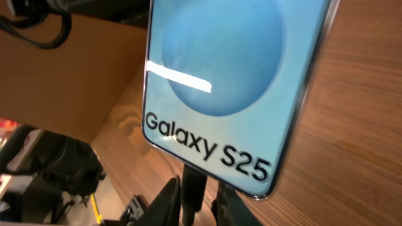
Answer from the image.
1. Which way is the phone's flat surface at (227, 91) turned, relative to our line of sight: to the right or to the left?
Left.
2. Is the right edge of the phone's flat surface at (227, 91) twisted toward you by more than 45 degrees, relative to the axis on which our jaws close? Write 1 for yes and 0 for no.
0
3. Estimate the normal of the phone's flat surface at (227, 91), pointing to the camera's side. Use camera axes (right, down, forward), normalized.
x=-0.47, y=0.13, z=-0.87
